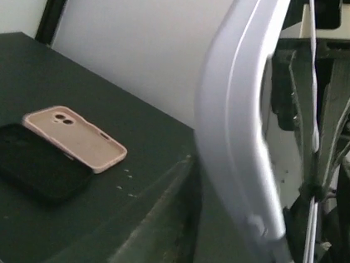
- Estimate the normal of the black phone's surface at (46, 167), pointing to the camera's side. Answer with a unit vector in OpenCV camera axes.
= x=0.35, y=-0.79, z=-0.51
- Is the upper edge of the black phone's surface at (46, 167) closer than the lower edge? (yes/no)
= no
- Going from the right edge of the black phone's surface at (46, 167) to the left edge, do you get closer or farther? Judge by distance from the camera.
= closer
